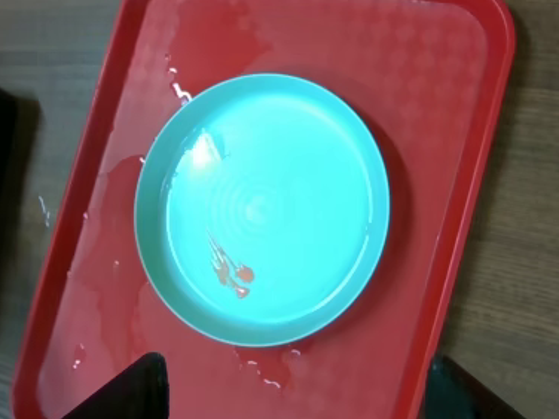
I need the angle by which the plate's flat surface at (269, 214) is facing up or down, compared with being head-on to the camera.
Up by 5°.
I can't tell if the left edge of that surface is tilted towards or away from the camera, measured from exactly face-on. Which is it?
Away.
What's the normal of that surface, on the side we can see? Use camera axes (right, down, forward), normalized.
[-0.34, -0.09, -0.94]
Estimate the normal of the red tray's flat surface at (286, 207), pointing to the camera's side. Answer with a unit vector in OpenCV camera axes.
[-0.34, -0.09, -0.94]
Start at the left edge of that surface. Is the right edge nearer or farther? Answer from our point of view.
Nearer.
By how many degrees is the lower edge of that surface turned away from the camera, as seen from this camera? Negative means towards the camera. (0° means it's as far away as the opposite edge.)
-6
